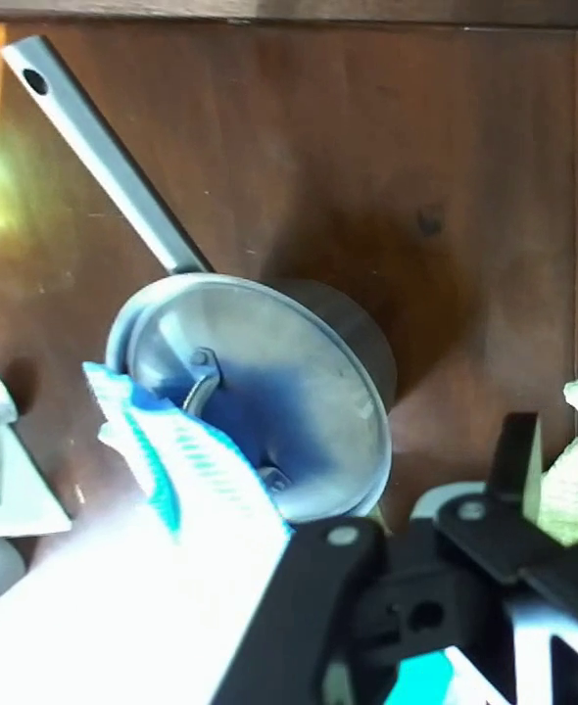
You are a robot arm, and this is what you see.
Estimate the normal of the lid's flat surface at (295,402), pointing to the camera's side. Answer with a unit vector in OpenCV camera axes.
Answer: x=-0.47, y=0.42, z=-0.78
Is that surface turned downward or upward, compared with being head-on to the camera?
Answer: down
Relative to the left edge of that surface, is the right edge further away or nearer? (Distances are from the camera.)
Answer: nearer
